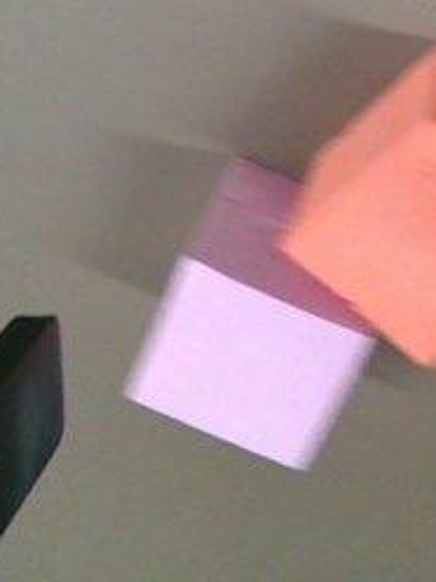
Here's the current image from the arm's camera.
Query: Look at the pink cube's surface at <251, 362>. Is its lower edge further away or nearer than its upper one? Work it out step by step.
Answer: Normal (right, down, forward): x=-0.25, y=0.56, z=-0.79
Result: further away
